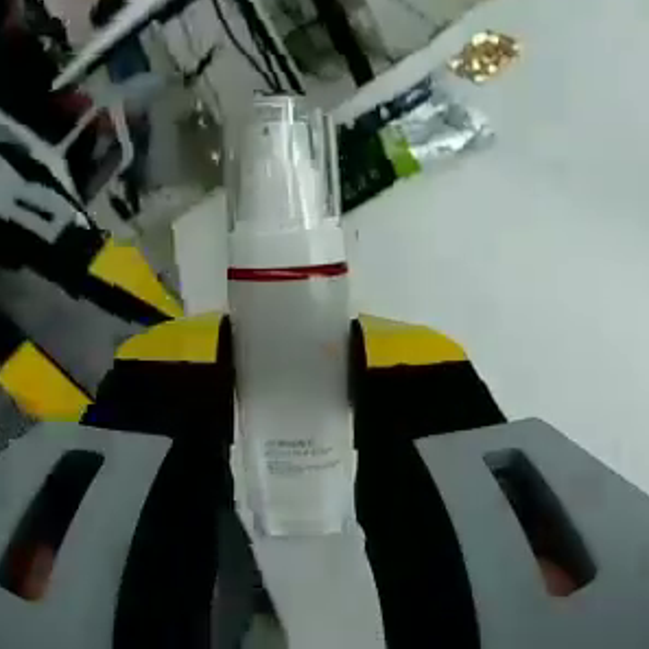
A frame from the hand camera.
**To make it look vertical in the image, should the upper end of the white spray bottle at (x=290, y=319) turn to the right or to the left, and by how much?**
Turn it to the right by 3°.

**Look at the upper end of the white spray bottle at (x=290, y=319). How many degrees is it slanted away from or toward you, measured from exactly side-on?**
Toward me by 18°.

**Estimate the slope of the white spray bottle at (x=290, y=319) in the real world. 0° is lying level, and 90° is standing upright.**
45°.

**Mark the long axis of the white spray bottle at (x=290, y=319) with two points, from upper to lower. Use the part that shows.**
(x=278, y=96) and (x=304, y=535)

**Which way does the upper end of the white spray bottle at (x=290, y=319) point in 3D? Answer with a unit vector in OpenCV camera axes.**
x=-0.05, y=-0.97, z=-0.25

